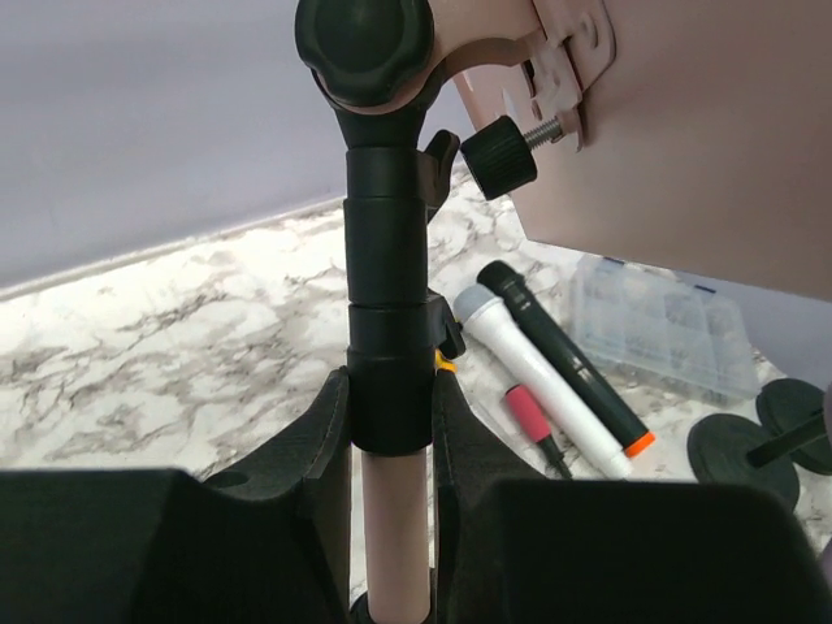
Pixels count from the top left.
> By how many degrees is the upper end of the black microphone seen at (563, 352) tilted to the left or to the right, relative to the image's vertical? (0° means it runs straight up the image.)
40° left
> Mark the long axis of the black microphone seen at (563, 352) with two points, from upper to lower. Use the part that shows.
(489, 263) and (643, 449)
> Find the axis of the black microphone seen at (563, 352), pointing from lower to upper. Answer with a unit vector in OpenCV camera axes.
(-0.56, -0.75, 0.35)
